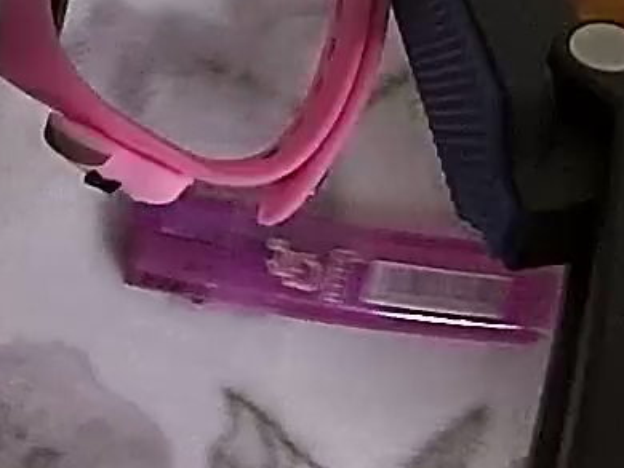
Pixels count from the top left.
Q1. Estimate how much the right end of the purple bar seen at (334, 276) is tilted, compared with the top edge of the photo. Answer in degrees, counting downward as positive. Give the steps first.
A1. Ends: right (559, 300); left (112, 230)
Result: 9

